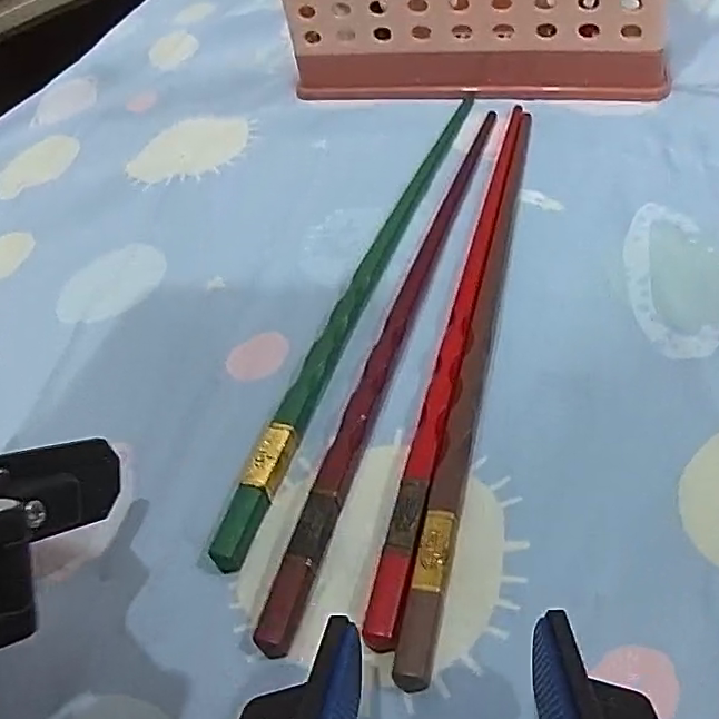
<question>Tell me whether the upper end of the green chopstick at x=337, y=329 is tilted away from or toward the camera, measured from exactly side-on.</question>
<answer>away from the camera</answer>
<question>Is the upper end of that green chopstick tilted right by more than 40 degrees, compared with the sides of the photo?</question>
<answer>no</answer>
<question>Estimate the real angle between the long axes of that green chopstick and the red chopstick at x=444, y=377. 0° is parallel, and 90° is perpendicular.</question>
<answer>4 degrees</answer>
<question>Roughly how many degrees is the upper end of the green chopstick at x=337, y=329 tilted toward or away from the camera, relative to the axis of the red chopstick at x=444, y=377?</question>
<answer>2 degrees toward the camera</answer>
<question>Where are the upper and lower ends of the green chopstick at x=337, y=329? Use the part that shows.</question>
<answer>x=471, y=98 and x=218, y=570</answer>
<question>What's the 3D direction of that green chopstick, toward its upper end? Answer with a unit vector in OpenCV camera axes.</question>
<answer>(0.34, -0.70, 0.63)</answer>
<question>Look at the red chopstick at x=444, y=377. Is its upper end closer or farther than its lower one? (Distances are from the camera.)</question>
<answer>farther</answer>
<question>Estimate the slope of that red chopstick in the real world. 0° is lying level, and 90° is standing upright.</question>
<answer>0 degrees</answer>
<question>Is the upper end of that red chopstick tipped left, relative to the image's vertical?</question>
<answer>no</answer>
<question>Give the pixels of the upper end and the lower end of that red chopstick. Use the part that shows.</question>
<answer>x=519, y=107 and x=371, y=650</answer>
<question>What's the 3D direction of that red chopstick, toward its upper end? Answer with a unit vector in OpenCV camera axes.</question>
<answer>(0.27, -0.71, 0.65)</answer>
